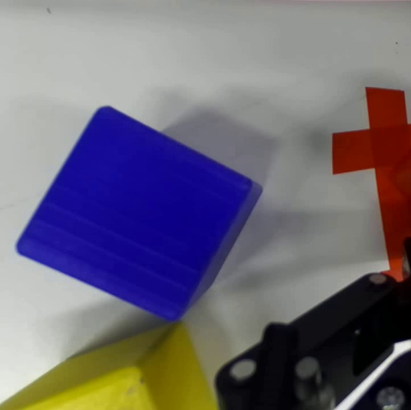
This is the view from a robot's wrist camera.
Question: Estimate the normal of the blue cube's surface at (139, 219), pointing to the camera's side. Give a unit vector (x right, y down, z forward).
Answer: [-0.21, 0.00, -0.98]

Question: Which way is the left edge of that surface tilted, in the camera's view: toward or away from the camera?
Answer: away from the camera

